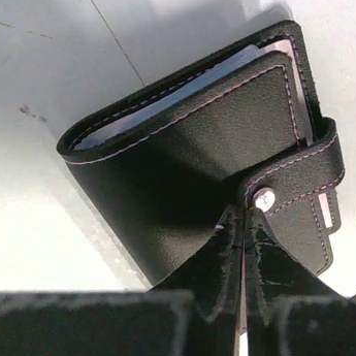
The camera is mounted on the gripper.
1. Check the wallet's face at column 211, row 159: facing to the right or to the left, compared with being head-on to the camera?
To the right.
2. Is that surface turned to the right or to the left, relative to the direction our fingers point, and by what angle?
30 deg to the right.
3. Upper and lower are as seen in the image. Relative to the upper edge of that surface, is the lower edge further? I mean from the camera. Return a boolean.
True
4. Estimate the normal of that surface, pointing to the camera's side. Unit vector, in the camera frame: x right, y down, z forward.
[0.36, 0.48, -0.80]
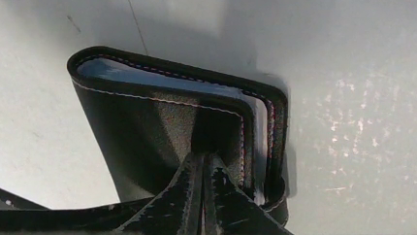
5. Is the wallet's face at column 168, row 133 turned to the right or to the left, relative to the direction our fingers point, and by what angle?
21 deg to the left.
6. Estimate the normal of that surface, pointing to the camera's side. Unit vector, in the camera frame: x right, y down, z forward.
[-0.36, 0.65, -0.67]
